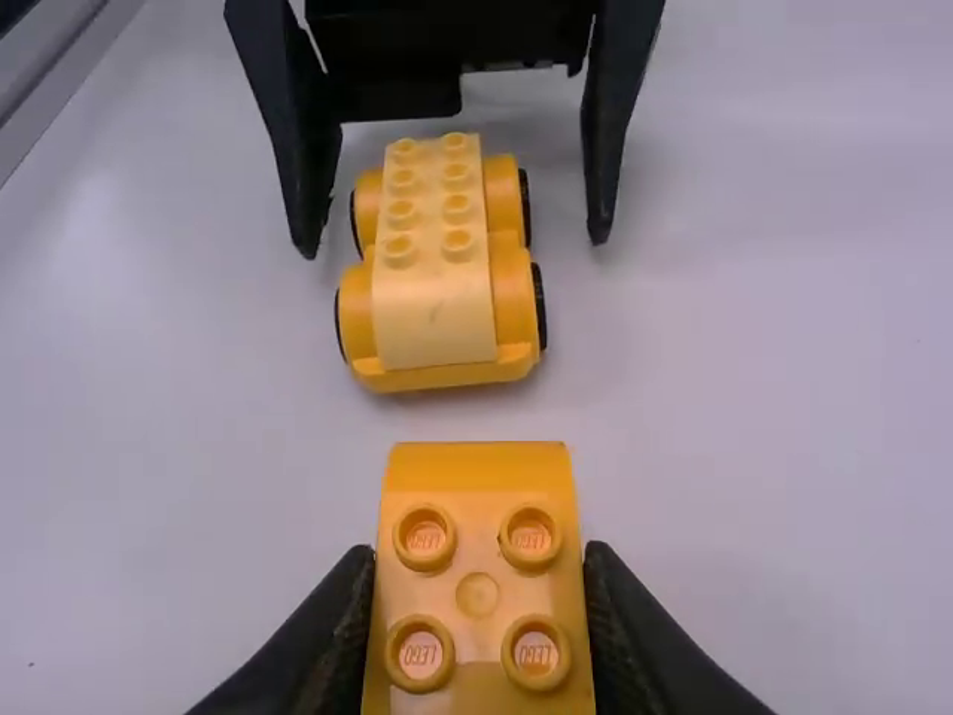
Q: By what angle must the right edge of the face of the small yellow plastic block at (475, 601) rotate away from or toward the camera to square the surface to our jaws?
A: 0 deg
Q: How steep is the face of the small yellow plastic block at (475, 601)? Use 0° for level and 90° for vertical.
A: 8 deg
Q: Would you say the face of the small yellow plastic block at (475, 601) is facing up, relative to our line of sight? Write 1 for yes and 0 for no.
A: 1
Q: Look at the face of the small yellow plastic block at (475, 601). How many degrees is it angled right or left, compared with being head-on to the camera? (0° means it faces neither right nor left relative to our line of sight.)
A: Left by 1 deg
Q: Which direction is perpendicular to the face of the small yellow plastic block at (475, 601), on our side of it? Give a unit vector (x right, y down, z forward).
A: x=-0.02, y=-0.52, z=-0.85
